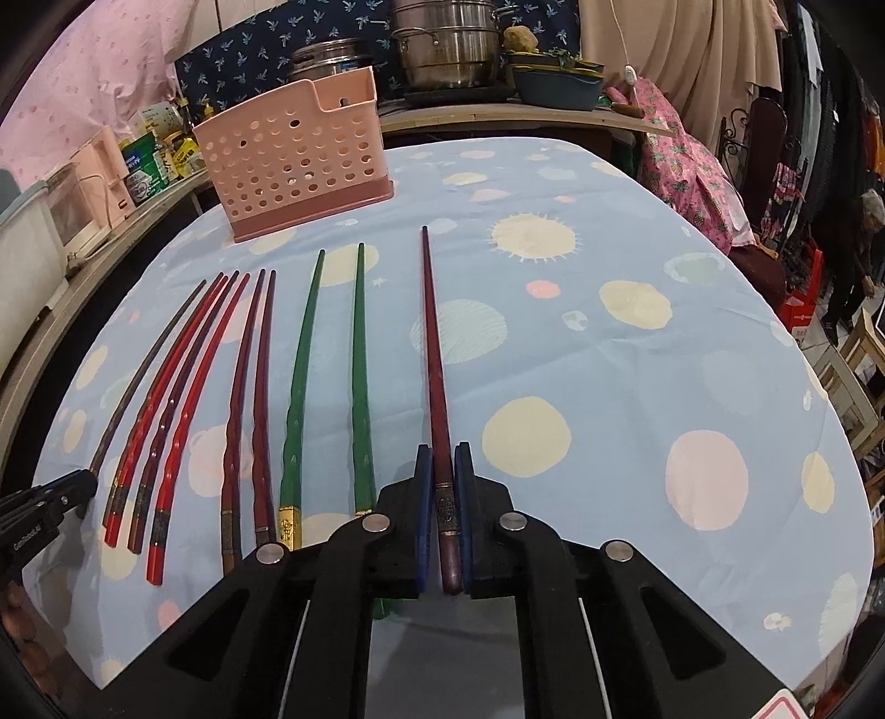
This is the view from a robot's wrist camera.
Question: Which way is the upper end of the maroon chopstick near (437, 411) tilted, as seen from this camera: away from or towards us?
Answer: Away from us

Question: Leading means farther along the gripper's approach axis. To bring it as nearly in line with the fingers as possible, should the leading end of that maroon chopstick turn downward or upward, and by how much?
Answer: Turn it downward by 32°

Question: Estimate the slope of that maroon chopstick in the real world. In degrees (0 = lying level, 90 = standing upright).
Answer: 3°

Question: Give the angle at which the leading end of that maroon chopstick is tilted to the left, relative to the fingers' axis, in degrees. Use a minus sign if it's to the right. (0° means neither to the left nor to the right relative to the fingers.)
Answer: 5

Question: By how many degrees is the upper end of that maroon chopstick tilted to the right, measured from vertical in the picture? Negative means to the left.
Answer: -5

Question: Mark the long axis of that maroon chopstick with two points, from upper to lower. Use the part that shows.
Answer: (423, 226) and (454, 595)

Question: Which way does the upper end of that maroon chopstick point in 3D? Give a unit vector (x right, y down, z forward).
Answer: (-0.07, -0.70, 0.71)

